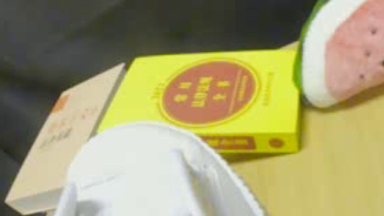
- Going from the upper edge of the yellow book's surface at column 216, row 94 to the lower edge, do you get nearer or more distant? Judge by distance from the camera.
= nearer
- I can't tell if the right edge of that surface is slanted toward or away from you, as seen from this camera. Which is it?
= toward
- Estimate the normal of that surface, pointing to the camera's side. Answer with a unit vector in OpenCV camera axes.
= (-0.24, -0.68, -0.69)
